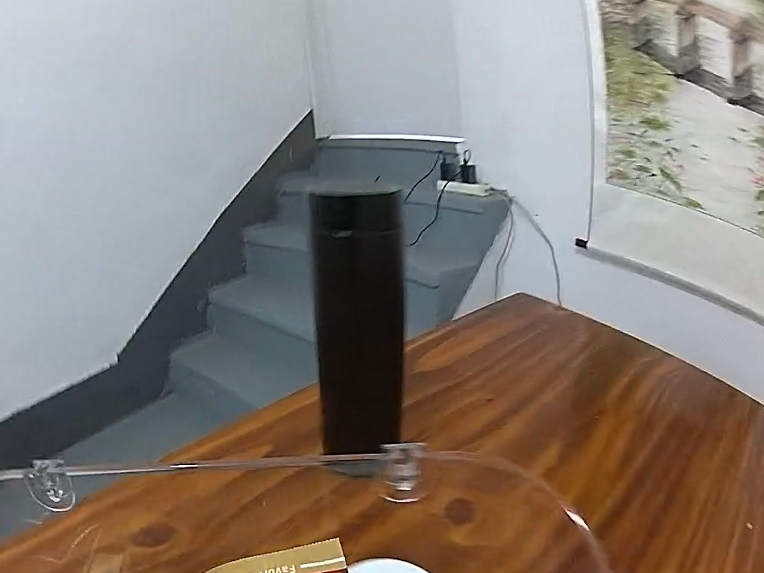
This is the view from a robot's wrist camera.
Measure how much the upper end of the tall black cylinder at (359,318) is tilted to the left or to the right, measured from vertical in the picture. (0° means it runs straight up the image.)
0°.
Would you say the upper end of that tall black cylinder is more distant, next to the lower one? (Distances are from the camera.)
No.
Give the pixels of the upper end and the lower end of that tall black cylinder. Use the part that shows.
(358,183) and (356,455)
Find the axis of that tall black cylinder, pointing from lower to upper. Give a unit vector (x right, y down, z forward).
(0.03, -0.95, -0.31)
